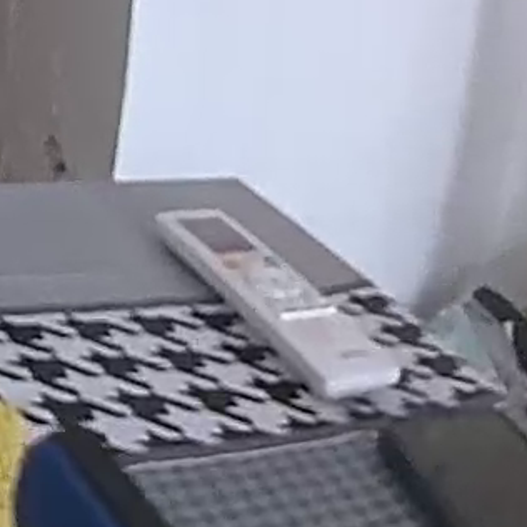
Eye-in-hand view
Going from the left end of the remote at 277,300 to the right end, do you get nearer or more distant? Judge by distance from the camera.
Nearer
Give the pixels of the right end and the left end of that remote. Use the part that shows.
384,399 and 166,203
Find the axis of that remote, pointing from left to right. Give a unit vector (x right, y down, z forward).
x=0.55, y=0.43, z=-0.72
